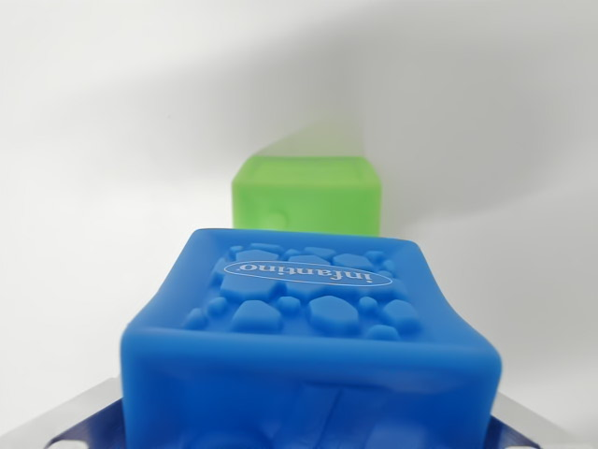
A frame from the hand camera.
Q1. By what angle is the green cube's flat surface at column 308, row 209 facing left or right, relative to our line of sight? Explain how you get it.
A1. Normal (right, down, forward): (-0.02, 0.30, -0.96)
Result: 0 degrees

